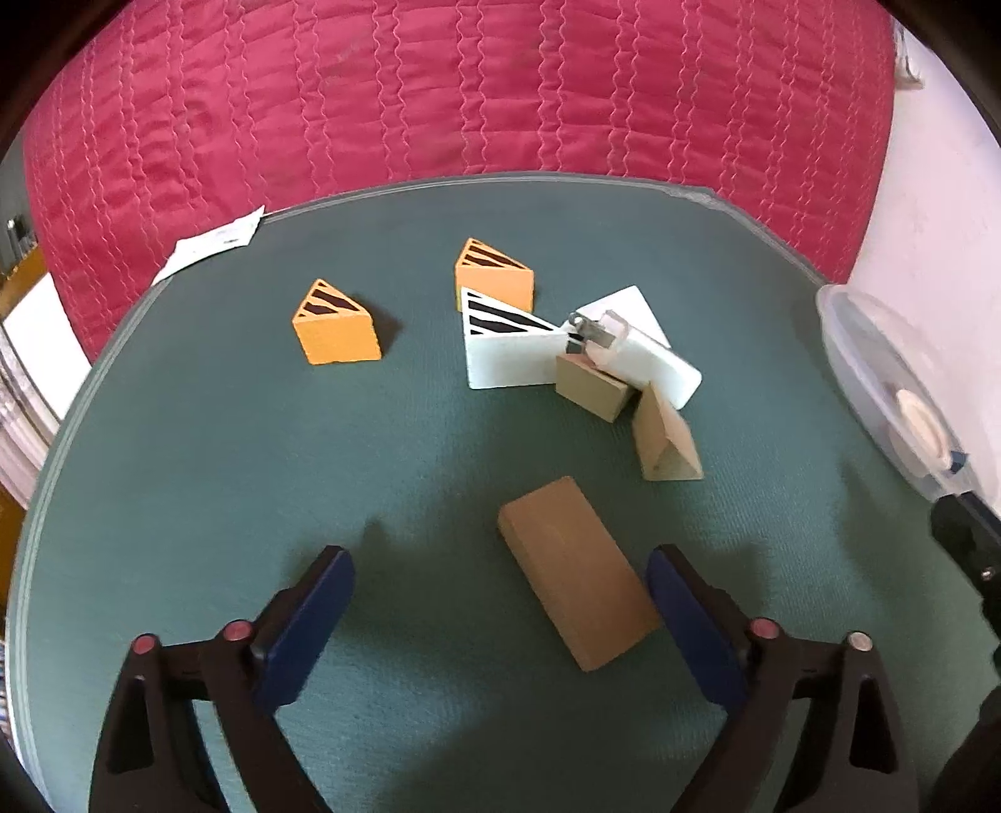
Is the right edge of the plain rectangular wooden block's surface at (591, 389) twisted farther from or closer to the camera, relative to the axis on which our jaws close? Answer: closer
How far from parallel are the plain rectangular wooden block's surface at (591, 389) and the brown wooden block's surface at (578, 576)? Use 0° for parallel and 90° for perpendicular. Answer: 85 degrees
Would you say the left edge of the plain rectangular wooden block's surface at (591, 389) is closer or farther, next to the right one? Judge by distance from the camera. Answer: farther
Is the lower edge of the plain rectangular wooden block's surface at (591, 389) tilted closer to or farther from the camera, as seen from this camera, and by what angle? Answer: 35 degrees farther
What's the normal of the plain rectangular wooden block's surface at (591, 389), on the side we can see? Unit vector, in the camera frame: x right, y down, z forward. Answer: x=-0.58, y=0.55, z=-0.60
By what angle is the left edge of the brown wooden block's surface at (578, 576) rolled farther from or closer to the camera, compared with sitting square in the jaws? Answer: 0 degrees
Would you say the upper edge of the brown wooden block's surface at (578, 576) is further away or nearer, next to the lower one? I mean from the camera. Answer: further away
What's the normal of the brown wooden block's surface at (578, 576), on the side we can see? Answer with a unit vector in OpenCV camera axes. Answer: x=0.00, y=-0.65, z=-0.76
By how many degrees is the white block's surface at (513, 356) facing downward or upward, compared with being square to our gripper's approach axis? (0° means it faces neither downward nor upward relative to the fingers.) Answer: 36 degrees down
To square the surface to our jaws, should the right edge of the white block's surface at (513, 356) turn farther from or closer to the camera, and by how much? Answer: turn it 3 degrees closer to the camera
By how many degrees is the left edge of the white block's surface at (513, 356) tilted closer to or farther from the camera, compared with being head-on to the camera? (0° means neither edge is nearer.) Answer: 6 degrees closer
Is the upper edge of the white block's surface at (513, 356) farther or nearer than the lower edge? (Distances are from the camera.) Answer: nearer
